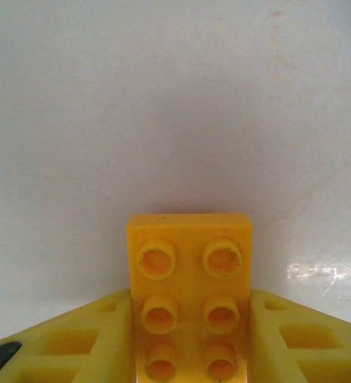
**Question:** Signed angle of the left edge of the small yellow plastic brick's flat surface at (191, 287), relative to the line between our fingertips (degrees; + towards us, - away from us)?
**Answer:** 1

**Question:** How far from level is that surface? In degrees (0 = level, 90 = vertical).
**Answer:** 4 degrees

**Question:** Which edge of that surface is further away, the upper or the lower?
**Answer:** the lower edge

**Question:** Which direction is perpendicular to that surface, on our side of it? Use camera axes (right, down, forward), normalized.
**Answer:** [-0.03, 0.20, -0.98]

